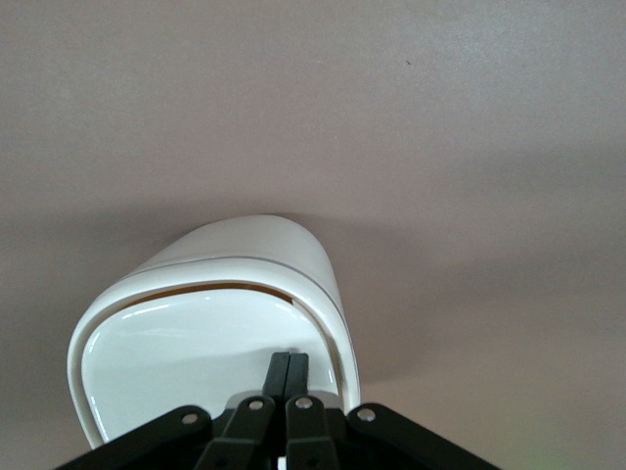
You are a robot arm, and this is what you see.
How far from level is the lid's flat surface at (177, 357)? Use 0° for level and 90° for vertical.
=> 2 deg.
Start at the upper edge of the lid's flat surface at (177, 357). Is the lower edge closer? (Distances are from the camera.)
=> No.
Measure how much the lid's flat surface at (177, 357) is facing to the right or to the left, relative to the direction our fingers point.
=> 0 deg.
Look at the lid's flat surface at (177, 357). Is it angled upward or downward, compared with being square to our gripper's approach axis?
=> Down.
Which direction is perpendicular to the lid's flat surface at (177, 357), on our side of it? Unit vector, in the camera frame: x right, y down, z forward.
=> [-0.02, 0.30, -0.96]
